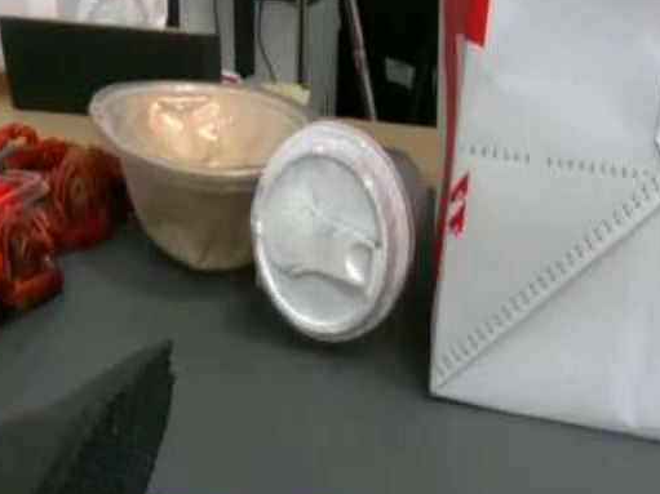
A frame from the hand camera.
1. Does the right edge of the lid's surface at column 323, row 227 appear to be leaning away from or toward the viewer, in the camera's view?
Toward
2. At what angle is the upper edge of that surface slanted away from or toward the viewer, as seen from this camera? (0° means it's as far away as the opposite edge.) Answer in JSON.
{"direction": "toward", "degrees": 5}
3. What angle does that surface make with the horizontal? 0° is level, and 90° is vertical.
78°
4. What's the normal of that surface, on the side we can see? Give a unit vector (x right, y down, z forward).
x=-0.29, y=0.11, z=-0.95
